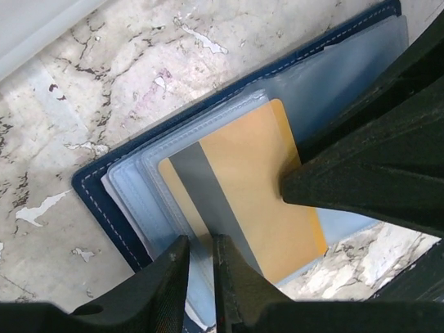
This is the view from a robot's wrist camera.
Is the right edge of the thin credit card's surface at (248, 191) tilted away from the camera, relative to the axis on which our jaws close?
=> yes
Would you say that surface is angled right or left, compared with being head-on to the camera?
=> right
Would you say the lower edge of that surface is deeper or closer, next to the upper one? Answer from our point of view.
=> deeper
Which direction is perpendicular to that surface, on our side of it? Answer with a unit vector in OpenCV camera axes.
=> (0.36, 0.29, -0.88)
